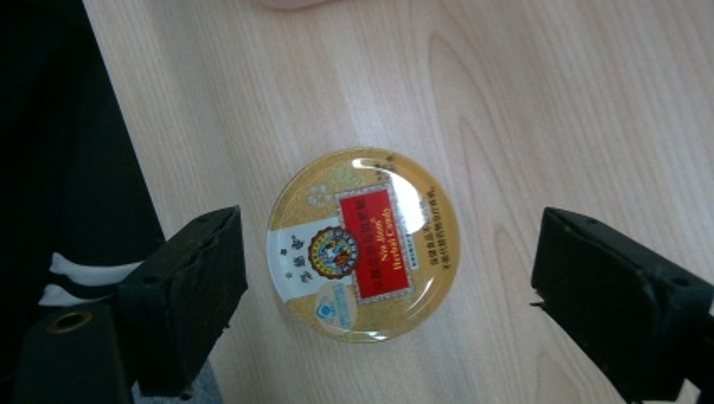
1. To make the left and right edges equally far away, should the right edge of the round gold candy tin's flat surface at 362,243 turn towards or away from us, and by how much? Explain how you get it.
Normal (right, down, forward): [0.09, -0.04, -1.00]
Result: turn it towards us by 6 degrees
